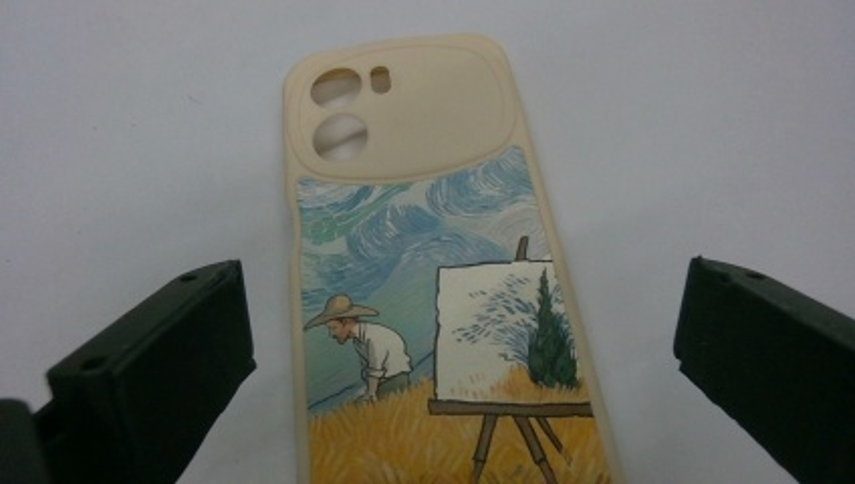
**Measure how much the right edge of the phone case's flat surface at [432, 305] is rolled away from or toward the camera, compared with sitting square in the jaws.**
2 degrees toward

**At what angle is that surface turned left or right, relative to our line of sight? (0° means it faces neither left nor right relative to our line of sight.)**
1 degree left

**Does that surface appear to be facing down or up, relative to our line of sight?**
Up

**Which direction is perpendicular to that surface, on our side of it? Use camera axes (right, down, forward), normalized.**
x=-0.04, y=-0.41, z=-0.91

